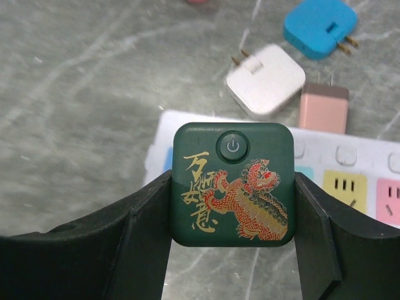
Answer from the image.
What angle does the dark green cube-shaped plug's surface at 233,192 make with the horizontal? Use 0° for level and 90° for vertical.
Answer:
6 deg.
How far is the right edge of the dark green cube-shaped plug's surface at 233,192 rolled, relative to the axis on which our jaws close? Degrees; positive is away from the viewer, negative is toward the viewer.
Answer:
-1
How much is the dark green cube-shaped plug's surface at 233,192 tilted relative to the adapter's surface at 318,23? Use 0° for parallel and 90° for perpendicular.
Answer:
4 deg.
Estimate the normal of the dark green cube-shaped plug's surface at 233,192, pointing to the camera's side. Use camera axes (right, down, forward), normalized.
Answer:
[-0.19, -0.16, -0.97]
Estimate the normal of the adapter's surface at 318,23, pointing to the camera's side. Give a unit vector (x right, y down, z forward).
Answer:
[-0.17, -0.23, -0.96]
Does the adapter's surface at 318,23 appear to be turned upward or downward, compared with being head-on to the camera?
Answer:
Up.
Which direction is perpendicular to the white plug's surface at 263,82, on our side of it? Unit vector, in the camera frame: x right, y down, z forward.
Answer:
[-0.18, -0.27, -0.95]
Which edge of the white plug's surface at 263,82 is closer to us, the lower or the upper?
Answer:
Lower.
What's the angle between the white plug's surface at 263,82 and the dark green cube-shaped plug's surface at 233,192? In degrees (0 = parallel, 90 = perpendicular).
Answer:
6 deg.
